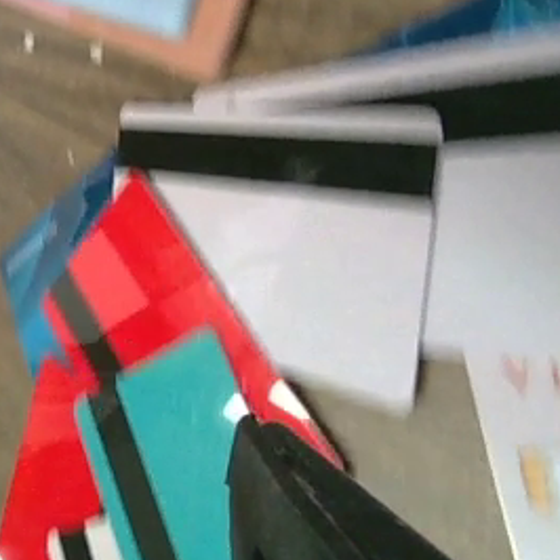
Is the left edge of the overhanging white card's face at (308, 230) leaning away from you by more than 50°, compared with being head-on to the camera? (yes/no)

no

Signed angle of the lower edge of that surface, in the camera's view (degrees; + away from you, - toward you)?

0

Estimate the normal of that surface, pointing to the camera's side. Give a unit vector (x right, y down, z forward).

[-0.60, 0.03, -0.80]

